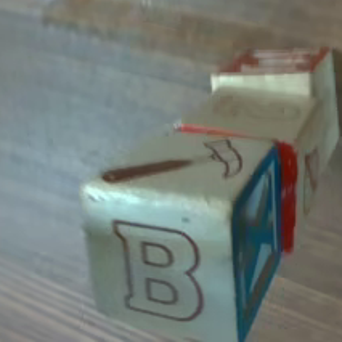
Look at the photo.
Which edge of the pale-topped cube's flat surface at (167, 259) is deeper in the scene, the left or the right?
left
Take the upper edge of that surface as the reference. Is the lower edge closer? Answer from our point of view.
no
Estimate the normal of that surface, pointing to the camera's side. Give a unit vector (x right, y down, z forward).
[-0.43, 0.43, -0.79]
